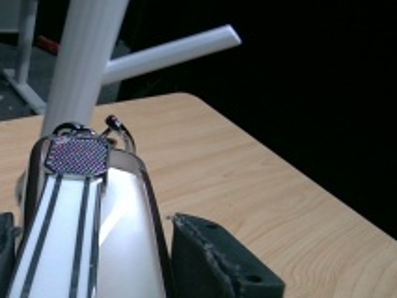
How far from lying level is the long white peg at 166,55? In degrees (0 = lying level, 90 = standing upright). 36°
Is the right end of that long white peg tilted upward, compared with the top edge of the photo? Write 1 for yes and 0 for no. 1
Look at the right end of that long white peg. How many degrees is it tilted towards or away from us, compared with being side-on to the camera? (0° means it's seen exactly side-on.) 11° towards
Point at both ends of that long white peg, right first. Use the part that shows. 238,33 and 101,75
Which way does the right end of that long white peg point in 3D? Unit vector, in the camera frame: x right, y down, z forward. (0.97, -0.16, -0.15)
